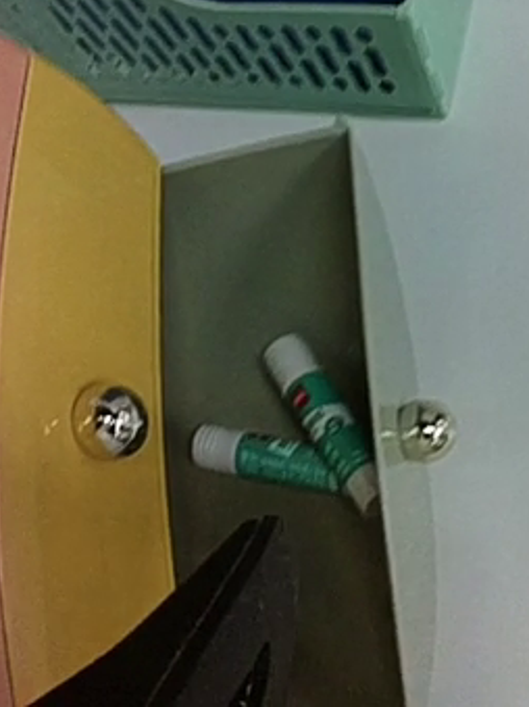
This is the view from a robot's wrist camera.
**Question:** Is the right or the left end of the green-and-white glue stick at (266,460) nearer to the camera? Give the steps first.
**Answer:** Ends: left (191,441); right (341,476)
Axis, right to left (right, down, forward): x=-0.86, y=-0.14, z=0.50
Result: right

